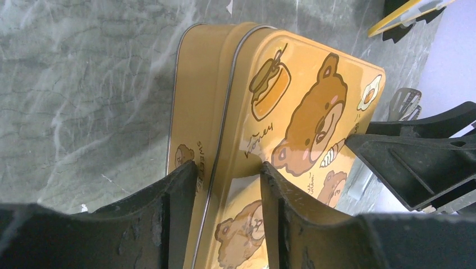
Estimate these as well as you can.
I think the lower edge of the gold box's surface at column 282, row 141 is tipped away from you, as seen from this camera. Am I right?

Yep.

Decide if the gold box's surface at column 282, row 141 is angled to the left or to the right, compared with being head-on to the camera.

Right.

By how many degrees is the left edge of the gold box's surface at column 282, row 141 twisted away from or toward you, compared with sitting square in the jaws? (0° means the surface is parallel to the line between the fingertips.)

41 degrees toward.

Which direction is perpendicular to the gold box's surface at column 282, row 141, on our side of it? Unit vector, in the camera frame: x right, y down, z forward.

[0.66, 0.37, -0.66]

